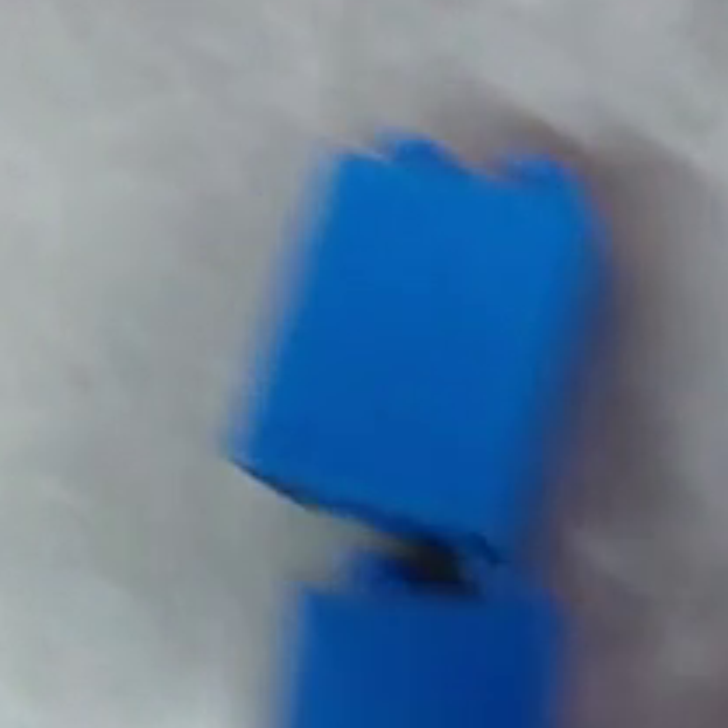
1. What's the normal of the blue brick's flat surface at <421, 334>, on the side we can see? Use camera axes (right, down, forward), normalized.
[-0.22, -0.24, -0.95]
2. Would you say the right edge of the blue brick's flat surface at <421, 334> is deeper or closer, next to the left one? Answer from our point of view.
closer
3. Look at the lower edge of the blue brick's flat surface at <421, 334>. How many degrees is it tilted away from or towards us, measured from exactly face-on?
towards us by 15°
